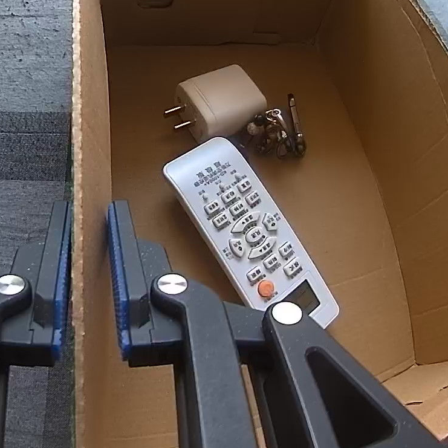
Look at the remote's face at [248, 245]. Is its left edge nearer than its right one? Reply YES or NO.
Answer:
YES
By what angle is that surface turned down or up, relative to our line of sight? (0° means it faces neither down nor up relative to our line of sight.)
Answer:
Up by 12 degrees
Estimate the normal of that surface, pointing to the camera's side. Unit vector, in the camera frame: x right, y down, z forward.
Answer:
x=0.34, y=-0.24, z=-0.91
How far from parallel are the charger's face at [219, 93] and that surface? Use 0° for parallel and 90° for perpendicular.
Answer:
5 degrees
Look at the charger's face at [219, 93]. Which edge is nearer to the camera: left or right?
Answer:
Left
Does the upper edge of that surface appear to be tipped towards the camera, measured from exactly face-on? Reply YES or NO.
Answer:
NO
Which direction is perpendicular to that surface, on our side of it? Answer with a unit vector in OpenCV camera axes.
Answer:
x=0.29, y=-0.32, z=-0.90
